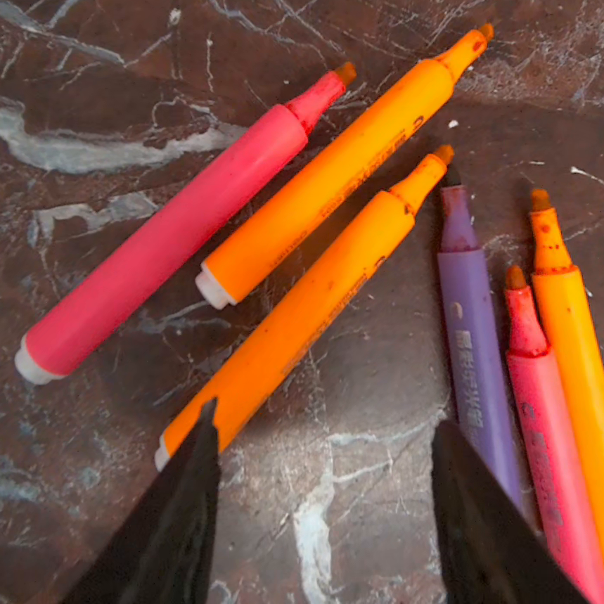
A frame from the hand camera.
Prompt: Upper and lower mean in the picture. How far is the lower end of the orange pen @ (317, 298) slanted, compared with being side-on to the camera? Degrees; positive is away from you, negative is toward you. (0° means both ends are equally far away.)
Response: -4

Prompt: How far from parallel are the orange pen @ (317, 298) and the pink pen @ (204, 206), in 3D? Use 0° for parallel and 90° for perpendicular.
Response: 5°

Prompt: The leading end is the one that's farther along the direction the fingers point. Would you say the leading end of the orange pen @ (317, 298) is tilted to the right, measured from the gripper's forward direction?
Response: yes

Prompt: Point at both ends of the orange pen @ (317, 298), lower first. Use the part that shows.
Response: (165, 476) and (448, 145)

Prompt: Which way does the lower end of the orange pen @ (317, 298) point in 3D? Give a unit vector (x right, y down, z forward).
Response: (-0.69, 0.73, -0.03)

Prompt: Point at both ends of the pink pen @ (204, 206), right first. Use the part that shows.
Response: (352, 65) and (25, 378)

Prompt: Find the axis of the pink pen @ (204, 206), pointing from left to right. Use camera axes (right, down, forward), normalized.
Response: (0.73, -0.69, -0.04)

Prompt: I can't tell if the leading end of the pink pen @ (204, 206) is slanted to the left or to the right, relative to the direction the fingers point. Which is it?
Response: right

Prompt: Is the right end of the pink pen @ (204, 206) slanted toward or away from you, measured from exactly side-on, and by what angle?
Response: toward by 4°

